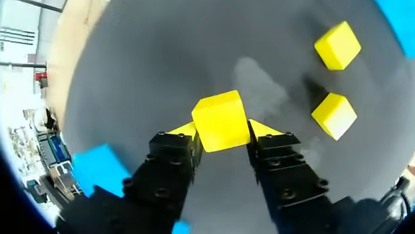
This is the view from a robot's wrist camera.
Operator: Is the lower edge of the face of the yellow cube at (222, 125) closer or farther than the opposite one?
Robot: Farther.
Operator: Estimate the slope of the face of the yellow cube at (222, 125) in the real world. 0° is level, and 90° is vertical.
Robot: 12°.
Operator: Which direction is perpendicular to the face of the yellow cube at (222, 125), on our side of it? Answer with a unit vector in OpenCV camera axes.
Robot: (-0.07, 0.35, -0.94)
